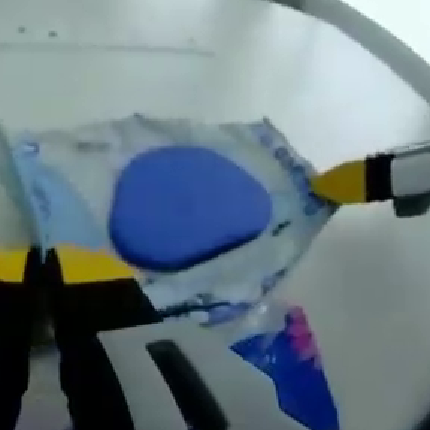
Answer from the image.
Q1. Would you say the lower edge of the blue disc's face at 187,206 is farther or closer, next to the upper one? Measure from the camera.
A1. closer

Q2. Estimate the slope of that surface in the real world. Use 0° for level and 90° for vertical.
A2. 5 degrees

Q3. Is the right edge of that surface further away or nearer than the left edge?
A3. further away

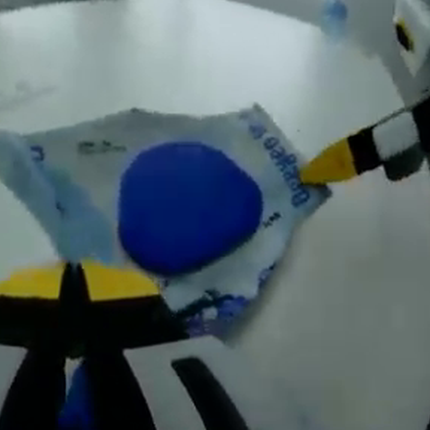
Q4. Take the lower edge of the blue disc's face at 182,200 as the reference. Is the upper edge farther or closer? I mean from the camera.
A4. farther

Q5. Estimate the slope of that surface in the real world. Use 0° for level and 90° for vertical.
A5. 34 degrees

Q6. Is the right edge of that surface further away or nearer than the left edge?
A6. further away

